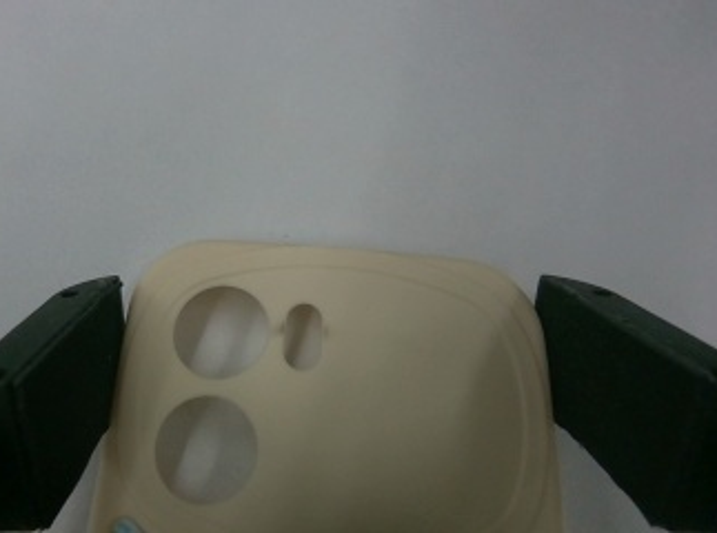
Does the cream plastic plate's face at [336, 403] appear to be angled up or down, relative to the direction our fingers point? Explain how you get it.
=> Normal (right, down, forward): [0.09, -0.26, -0.96]
Fingers: [-0.14, -0.32, 0.94]
Result: Up.
